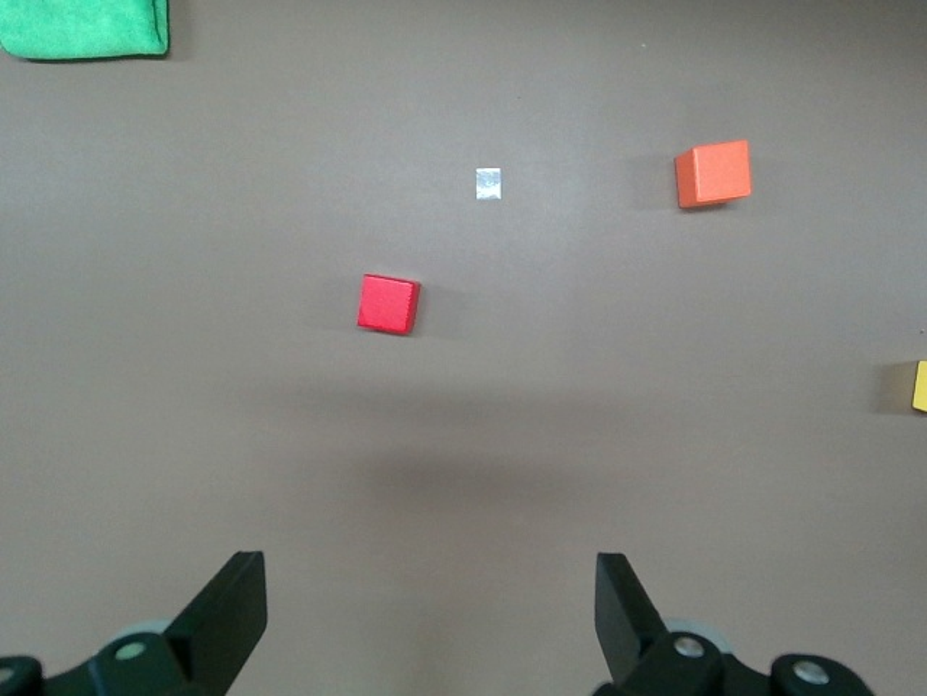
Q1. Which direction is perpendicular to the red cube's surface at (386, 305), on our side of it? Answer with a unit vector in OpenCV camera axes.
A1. x=-0.01, y=0.15, z=-0.99

